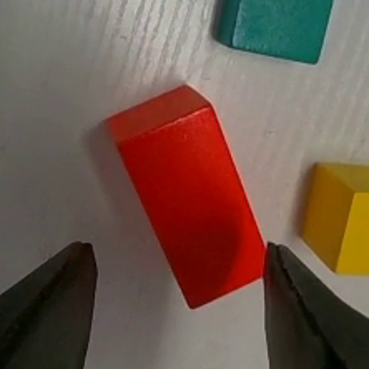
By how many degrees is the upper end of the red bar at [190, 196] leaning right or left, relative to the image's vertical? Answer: 22 degrees left
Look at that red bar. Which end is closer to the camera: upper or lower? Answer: upper
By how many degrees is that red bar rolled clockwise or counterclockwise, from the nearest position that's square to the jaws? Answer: 22 degrees counterclockwise
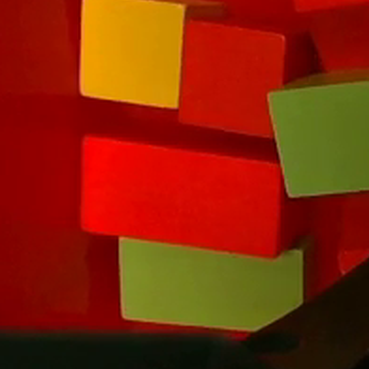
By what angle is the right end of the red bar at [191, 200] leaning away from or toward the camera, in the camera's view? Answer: 25 degrees toward
